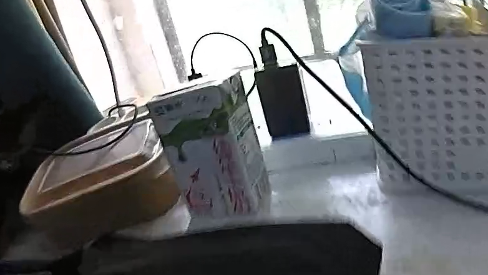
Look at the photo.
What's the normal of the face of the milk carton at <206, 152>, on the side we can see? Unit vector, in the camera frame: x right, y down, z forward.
[-0.30, 0.29, -0.91]

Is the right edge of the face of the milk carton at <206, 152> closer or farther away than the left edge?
closer

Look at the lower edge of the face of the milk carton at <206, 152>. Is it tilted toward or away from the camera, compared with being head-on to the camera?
away

